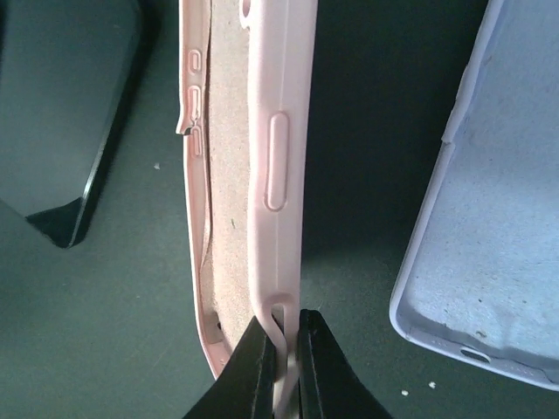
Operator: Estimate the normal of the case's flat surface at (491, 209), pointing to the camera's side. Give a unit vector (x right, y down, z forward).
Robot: (-0.32, 0.30, -0.90)
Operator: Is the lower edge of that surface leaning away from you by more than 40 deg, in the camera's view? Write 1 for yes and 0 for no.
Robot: 0
